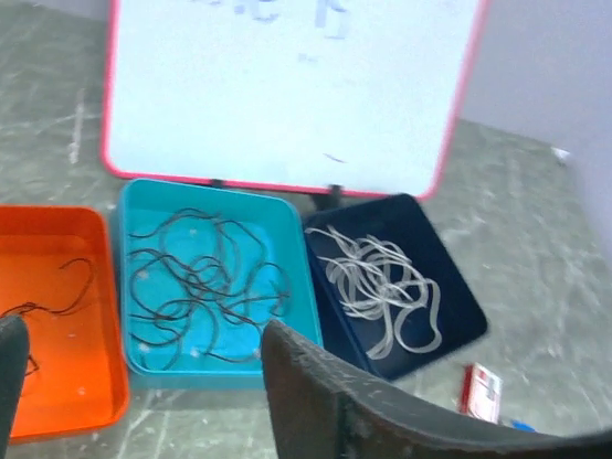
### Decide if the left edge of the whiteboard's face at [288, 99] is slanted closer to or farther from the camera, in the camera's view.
Closer.

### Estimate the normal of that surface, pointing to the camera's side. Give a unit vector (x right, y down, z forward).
x=0.53, y=0.24, z=-0.81

